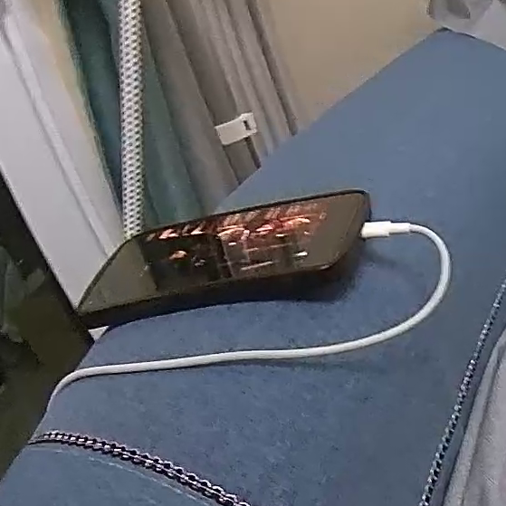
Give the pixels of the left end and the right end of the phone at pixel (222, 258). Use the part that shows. (75, 298) and (372, 229)
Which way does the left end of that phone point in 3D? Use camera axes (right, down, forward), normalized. x=-0.92, y=0.16, z=0.36
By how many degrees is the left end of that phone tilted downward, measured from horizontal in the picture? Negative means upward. 13
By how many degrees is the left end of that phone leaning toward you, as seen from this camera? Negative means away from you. -25
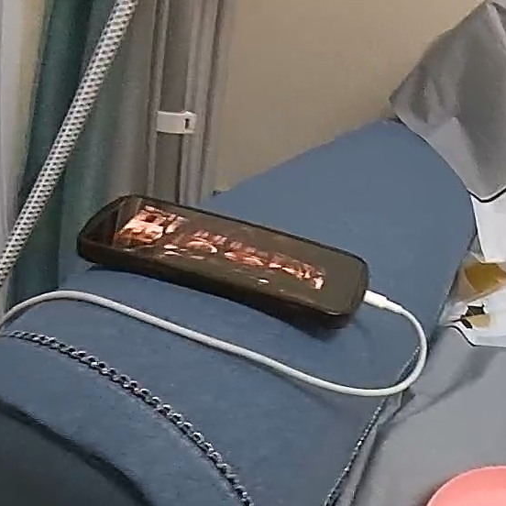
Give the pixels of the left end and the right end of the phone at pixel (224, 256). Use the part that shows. (82, 222) and (364, 297)
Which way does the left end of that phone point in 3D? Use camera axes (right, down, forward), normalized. x=-0.95, y=-0.28, z=0.12
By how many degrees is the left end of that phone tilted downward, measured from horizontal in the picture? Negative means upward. -15
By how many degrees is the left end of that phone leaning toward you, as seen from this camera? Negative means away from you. -10
